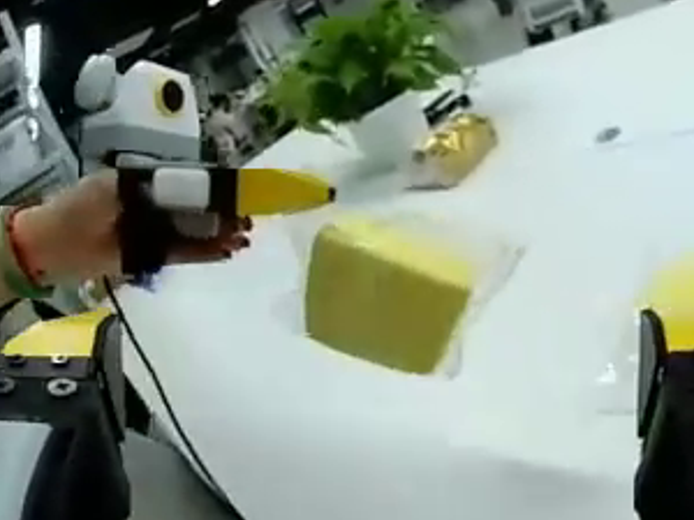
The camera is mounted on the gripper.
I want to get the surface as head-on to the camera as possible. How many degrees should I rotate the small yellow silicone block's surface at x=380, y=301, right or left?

Turn it right by 26°.

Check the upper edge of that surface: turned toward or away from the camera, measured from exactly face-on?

Toward.

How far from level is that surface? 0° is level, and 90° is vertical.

75°.

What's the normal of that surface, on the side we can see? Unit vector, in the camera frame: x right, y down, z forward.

(-0.45, 0.37, -0.81)

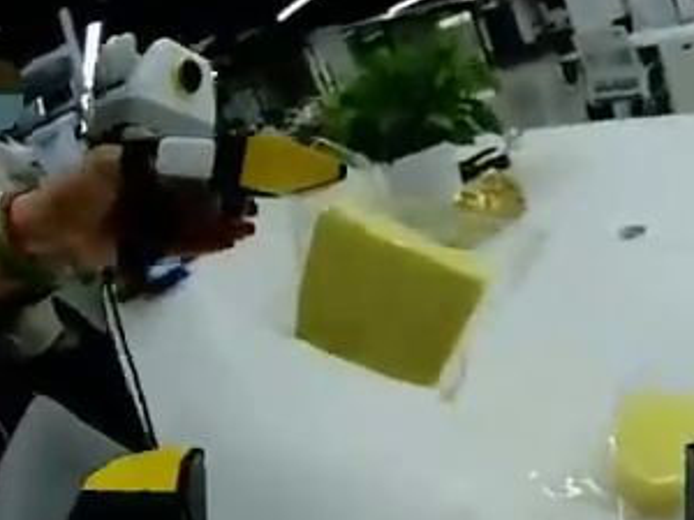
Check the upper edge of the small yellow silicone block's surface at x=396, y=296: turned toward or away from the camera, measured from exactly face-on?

Toward.

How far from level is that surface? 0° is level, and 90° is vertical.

77°.

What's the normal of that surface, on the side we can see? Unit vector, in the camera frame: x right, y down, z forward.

(-0.38, 0.23, -0.90)

